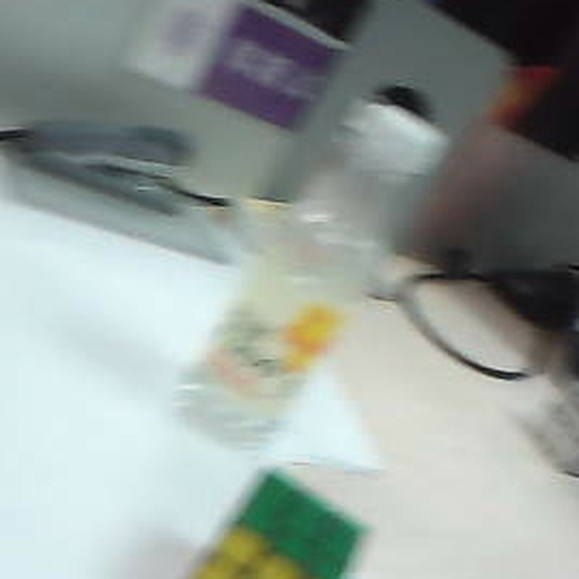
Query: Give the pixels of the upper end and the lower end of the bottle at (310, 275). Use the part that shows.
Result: (408, 111) and (215, 435)
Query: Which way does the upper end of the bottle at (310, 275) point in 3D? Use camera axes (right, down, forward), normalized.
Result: (0.50, -0.84, -0.24)
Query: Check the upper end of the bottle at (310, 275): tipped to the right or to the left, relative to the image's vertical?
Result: to the right
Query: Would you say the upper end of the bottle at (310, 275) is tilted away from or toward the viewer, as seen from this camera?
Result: toward the viewer
